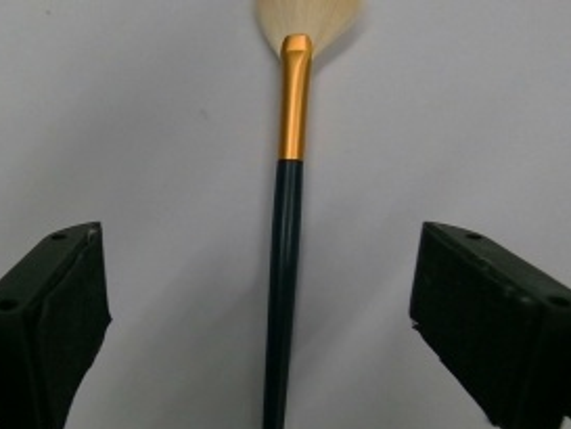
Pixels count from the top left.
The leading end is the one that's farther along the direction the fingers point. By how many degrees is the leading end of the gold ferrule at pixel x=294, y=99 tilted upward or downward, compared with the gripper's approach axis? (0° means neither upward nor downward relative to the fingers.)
Up by 73 degrees

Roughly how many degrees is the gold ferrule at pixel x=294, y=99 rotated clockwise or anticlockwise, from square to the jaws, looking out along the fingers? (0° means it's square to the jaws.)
Clockwise by 3 degrees

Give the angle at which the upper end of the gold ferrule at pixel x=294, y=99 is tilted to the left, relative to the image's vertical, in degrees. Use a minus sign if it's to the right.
-3

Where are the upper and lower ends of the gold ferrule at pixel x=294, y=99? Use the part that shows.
x=297, y=34 and x=290, y=159

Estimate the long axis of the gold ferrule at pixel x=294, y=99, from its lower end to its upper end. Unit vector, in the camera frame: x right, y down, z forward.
[0.05, -1.00, 0.07]

